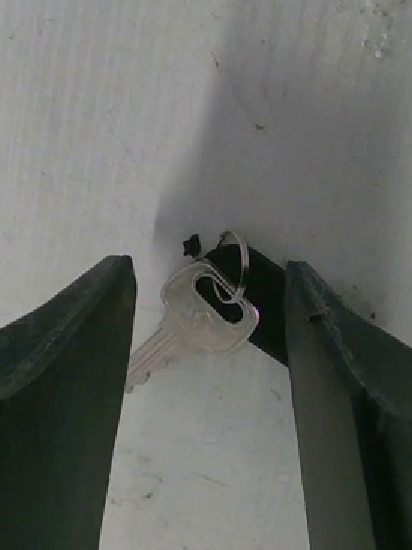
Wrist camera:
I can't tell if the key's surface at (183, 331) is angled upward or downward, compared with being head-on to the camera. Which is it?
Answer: Down.
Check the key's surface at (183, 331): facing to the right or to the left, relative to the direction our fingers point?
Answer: Left.
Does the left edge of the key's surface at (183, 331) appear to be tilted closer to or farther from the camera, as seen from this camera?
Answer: Farther.
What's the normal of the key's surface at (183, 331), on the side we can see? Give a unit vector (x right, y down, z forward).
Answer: [-0.30, 0.39, -0.87]
